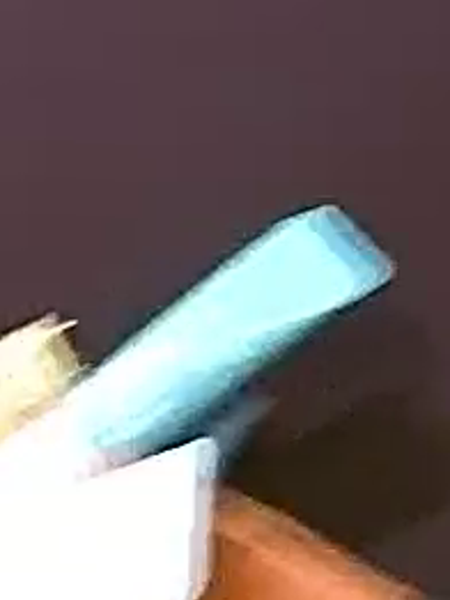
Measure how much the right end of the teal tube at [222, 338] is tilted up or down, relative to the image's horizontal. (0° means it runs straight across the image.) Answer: 38 degrees up
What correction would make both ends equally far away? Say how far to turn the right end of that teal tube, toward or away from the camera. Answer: turn it 6 degrees toward the camera
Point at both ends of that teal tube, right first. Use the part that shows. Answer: [367, 229] and [80, 450]
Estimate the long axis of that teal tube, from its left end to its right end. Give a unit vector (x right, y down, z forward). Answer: (0.81, -0.58, 0.13)
